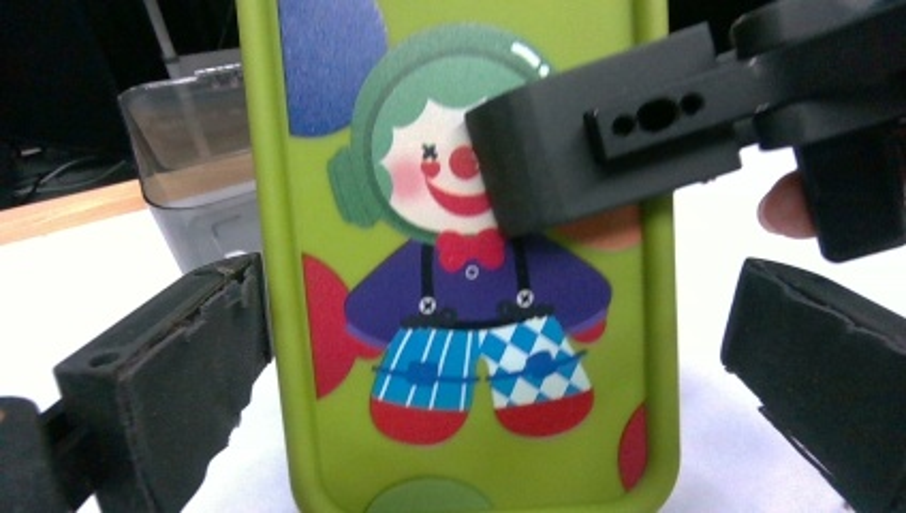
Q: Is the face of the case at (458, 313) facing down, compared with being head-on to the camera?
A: Yes
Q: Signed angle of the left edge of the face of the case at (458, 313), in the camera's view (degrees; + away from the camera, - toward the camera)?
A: -1
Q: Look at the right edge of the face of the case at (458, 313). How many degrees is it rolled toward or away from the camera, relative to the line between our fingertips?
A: 0 degrees
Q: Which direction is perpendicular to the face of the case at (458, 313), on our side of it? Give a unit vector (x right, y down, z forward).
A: [0.00, 0.10, -1.00]
